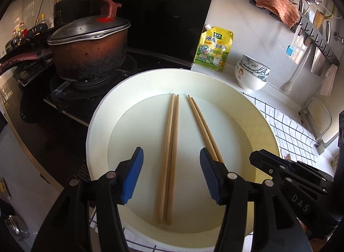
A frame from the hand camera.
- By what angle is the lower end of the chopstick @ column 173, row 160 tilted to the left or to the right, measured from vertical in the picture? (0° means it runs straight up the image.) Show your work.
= Ends: lower column 168, row 224; upper column 177, row 94
Result: left by 4°
